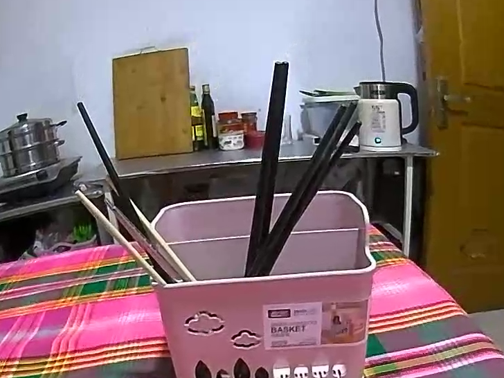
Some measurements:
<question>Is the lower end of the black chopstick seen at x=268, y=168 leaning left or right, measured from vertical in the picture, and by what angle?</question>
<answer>Left by 8°.</answer>
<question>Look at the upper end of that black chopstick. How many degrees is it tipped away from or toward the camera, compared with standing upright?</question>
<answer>Away by 1°.</answer>
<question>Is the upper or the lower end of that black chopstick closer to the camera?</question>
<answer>Upper.</answer>
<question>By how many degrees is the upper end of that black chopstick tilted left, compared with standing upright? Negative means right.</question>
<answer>-12</answer>
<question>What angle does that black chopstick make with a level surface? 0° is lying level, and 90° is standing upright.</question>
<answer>78°.</answer>
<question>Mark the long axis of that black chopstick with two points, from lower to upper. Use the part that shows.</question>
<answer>x=252, y=276 and x=283, y=61</answer>
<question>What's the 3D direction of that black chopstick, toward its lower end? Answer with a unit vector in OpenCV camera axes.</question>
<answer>(-0.13, 0.97, 0.22)</answer>
